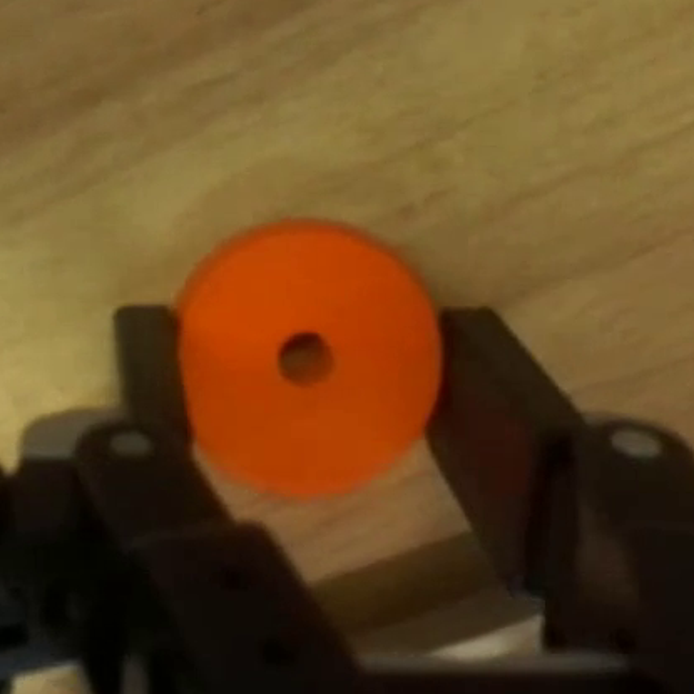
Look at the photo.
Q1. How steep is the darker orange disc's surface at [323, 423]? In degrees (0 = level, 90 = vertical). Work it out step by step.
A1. Normal (right, down, forward): x=0.19, y=0.05, z=-0.98
Up: x=0.20, y=0.20, z=-0.96
Result: 9 degrees

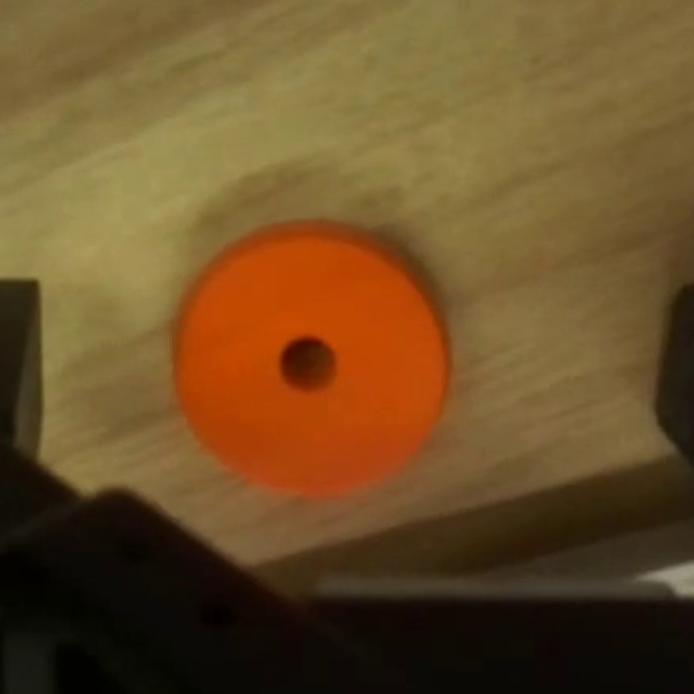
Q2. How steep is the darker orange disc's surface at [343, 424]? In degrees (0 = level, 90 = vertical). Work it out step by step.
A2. Normal (right, down, forward): x=0.05, y=0.28, z=-0.96
Up: x=0.06, y=0.29, z=-0.96
Result: 1 degree

